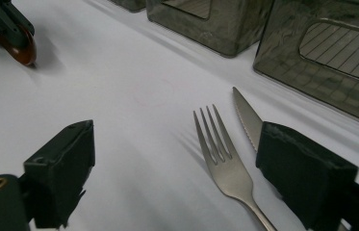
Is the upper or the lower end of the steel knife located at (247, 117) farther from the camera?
The upper end.
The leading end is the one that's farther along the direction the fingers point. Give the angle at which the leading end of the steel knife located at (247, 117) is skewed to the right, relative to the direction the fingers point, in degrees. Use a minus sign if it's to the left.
-2
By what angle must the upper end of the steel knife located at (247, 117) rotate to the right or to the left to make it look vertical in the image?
Turn it 23° to the right.
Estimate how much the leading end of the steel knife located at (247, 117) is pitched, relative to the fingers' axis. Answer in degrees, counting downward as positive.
-31
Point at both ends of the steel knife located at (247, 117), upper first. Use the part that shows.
(234, 86) and (262, 150)
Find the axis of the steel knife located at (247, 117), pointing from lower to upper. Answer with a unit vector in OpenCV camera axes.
(-0.11, -0.75, 0.65)
